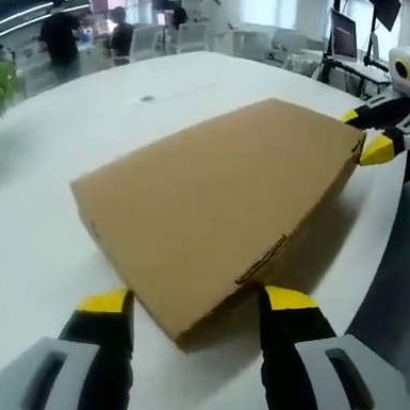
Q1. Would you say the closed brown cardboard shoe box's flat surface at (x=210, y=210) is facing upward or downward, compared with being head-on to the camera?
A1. Up

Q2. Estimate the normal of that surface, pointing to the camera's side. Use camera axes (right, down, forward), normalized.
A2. x=-0.03, y=-0.68, z=-0.73

